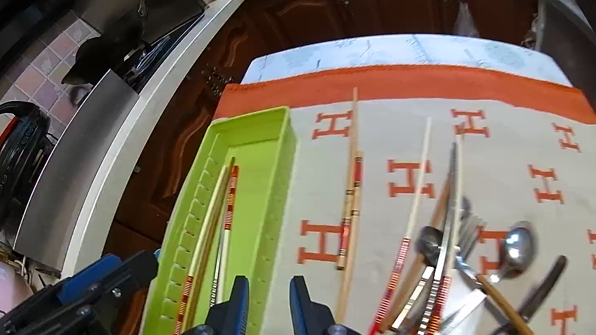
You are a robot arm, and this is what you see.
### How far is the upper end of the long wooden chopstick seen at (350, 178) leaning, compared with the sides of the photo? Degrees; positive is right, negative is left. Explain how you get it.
Ends: upper (354, 87); lower (339, 269)
Result: 5

